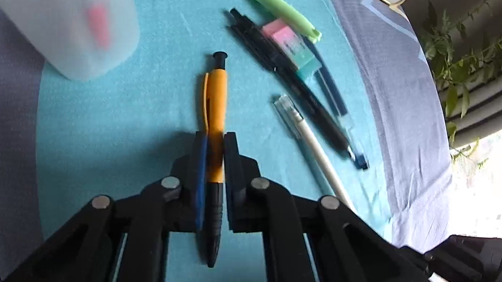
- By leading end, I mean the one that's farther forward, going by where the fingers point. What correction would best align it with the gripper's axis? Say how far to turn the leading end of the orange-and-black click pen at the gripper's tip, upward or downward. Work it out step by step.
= Ends: upper (216, 51); lower (214, 267)
Axis, lower to upper (right, down, forward): [-0.03, -0.99, 0.15]
Fingers: [-0.14, -0.50, 0.85]
Result: turn it 51 degrees down
